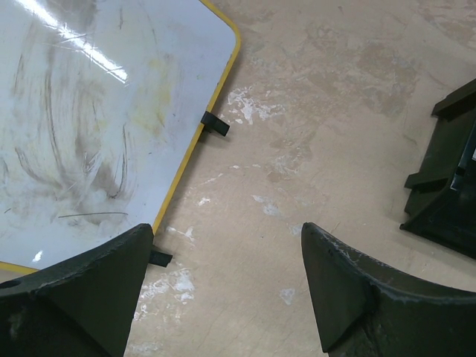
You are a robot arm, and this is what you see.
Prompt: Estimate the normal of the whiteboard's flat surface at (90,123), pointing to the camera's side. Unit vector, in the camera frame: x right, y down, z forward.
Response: x=0.51, y=0.08, z=-0.86

